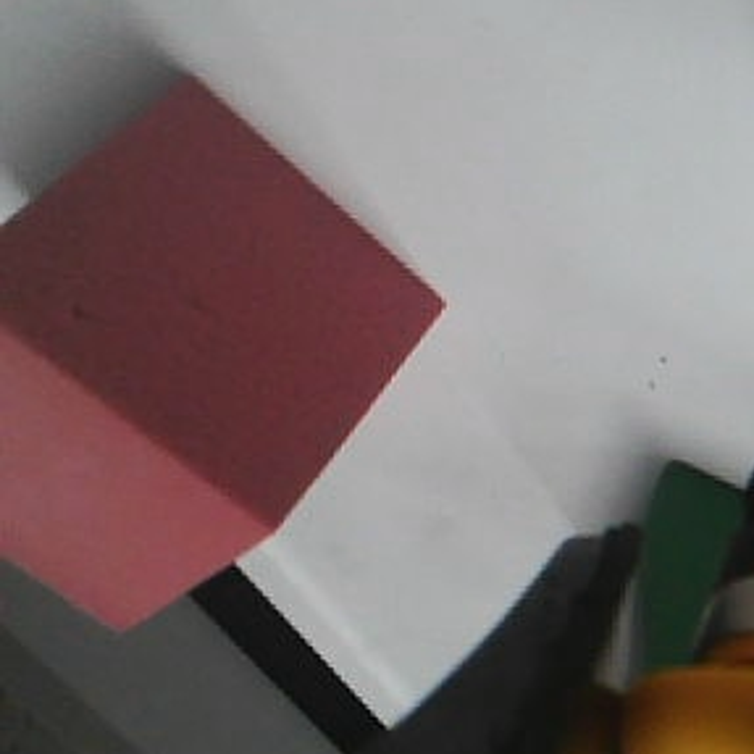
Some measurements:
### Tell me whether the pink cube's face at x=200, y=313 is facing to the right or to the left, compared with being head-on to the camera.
Right

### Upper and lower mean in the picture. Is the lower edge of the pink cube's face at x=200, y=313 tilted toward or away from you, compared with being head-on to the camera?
Toward

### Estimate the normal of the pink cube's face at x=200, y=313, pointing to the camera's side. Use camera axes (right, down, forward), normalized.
[0.50, -0.32, -0.81]

